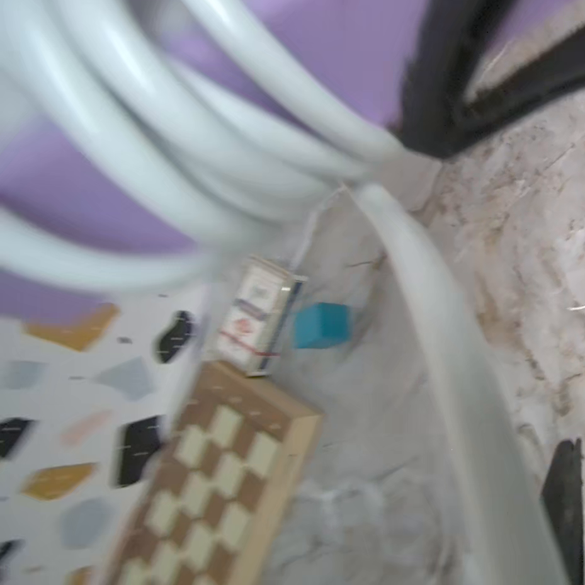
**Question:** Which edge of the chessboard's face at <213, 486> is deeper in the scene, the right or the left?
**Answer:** the left edge

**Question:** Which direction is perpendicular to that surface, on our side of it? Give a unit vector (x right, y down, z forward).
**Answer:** x=-0.76, y=-0.16, z=-0.63

